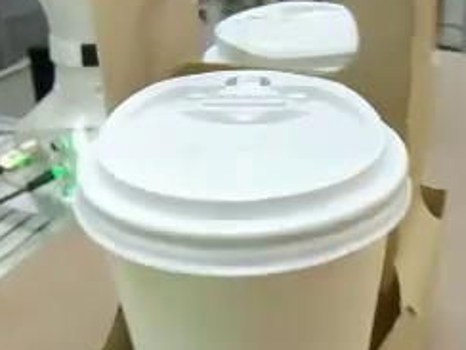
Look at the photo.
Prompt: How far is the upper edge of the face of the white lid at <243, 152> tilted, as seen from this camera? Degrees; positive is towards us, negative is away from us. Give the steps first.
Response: Normal (right, down, forward): (-0.05, -0.76, -0.64)
Result: -52

